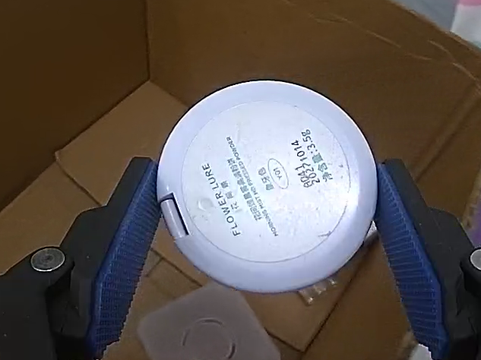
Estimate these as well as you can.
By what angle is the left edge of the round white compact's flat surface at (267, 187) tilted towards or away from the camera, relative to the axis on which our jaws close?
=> 0 degrees
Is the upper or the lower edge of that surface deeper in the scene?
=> upper
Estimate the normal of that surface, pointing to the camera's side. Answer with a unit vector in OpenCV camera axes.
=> [-0.04, -0.21, -0.98]
